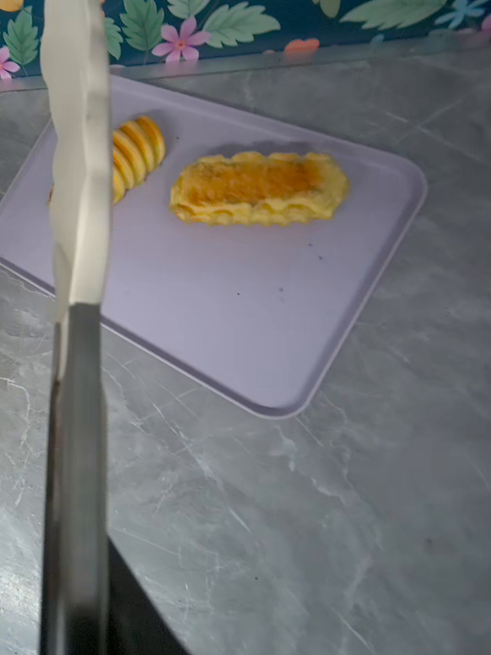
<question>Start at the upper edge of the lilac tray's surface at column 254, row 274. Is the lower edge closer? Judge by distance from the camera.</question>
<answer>Yes</answer>
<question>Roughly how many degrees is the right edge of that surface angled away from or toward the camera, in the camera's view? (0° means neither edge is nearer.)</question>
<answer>Away from the camera by 15°</answer>
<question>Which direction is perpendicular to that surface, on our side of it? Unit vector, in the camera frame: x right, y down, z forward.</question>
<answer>[0.24, -0.22, -0.95]</answer>
